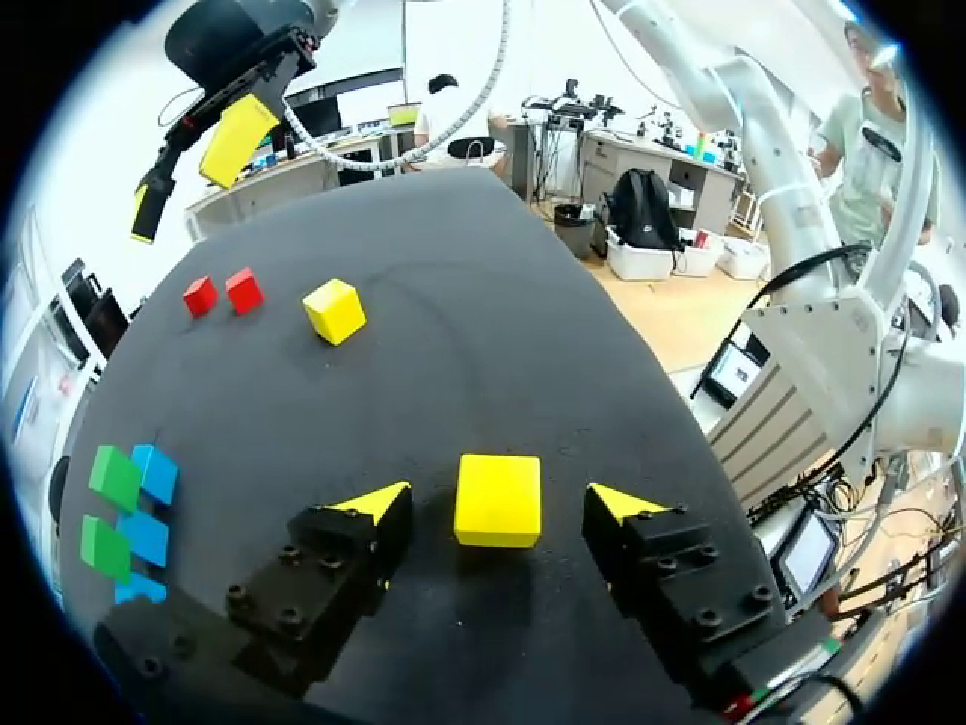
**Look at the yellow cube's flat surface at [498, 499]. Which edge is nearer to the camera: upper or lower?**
Lower.

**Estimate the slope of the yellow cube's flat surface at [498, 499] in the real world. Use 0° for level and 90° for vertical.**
1 degree.

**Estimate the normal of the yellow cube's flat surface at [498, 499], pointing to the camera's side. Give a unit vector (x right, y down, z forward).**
[-0.02, -0.66, -0.75]

